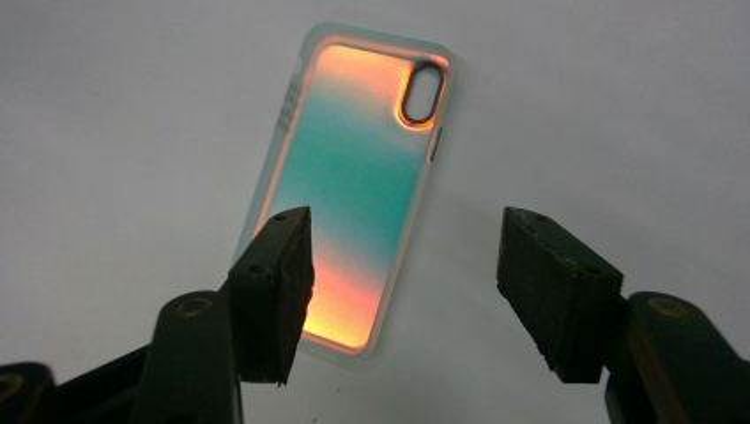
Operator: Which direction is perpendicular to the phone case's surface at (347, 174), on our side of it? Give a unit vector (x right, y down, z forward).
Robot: (-0.14, -0.07, -0.99)
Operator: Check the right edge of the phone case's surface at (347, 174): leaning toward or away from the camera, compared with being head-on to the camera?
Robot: Toward
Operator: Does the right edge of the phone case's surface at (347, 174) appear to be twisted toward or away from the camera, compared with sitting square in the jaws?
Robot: Toward
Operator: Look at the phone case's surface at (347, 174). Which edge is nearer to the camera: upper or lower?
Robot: Lower
